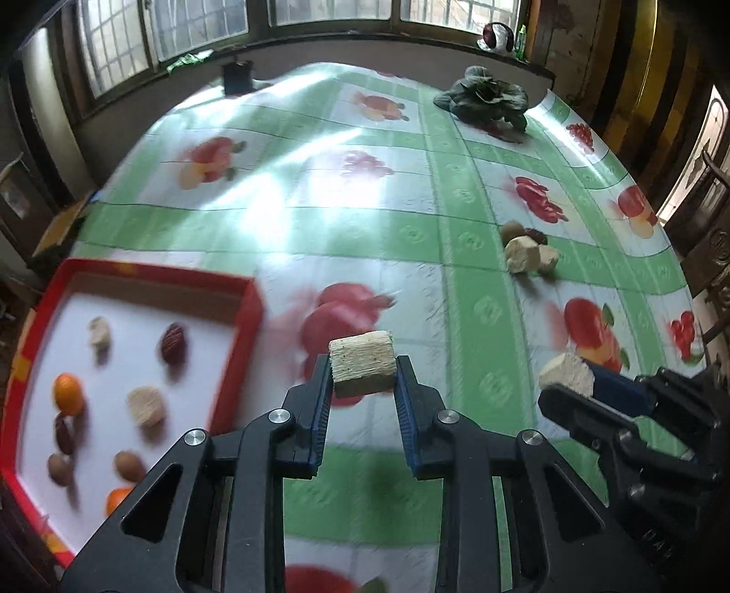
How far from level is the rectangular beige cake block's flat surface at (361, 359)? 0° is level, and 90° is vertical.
4°.
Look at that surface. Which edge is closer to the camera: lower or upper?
Lower.
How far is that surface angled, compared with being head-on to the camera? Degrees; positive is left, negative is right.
0
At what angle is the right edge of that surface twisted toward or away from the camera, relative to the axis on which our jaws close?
1° toward.
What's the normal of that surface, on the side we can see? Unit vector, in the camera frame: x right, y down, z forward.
(0.01, -0.49, -0.87)
